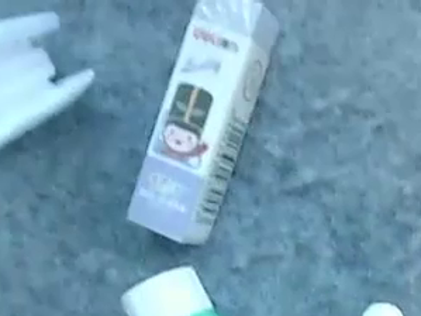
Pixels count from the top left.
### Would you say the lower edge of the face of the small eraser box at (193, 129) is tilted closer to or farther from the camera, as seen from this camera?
closer

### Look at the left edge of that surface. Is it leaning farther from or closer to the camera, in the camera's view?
farther

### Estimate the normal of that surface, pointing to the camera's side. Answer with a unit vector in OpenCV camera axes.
x=-0.31, y=-0.21, z=-0.93

